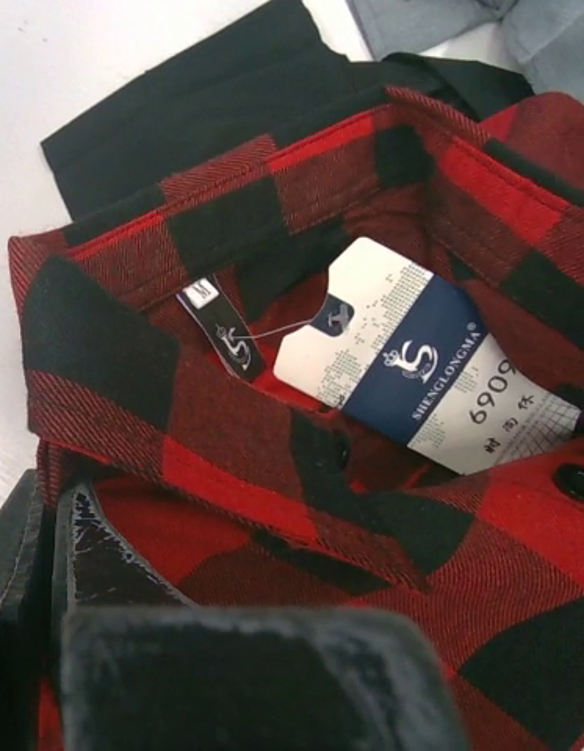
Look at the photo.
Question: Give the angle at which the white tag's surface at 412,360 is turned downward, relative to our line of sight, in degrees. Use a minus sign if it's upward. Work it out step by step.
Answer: Normal (right, down, forward): (0.16, 0.11, -0.98)
Result: 5

